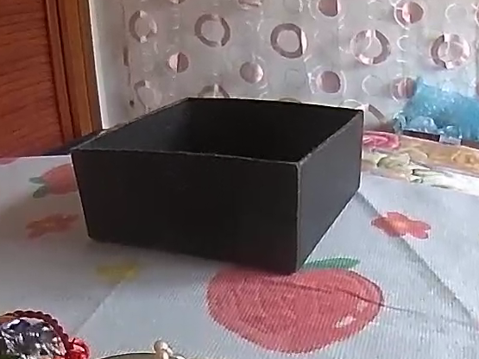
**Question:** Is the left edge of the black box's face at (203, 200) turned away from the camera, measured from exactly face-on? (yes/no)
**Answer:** yes

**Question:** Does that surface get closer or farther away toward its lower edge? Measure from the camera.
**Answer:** farther away

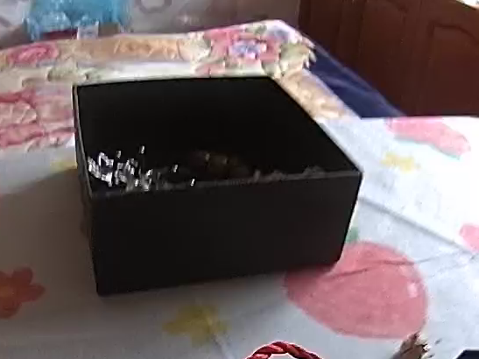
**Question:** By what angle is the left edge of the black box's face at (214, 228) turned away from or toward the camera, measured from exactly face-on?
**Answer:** toward by 20 degrees

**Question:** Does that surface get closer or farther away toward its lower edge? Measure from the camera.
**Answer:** farther away

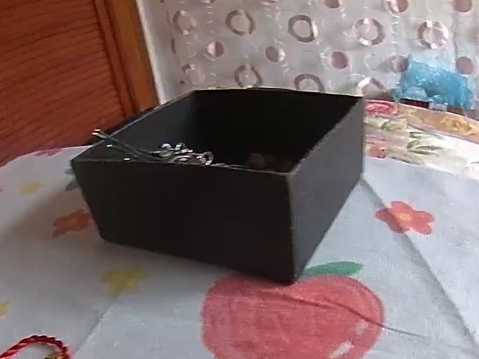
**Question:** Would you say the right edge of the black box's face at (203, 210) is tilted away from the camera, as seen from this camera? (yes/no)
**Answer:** no

